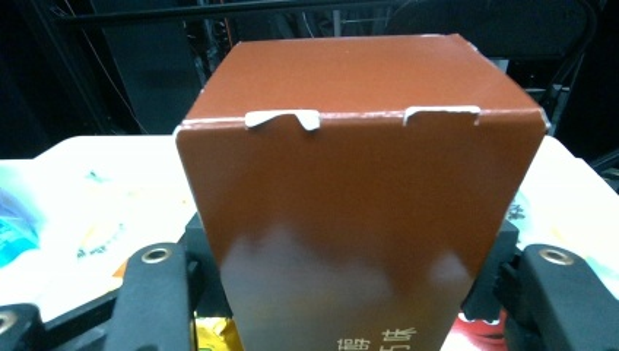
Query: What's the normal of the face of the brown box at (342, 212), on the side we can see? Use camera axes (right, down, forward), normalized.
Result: x=0.00, y=0.60, z=-0.80
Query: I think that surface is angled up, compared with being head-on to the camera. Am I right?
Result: No
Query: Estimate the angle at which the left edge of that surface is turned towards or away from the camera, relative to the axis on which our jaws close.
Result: 0 degrees
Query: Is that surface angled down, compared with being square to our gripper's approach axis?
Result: Yes
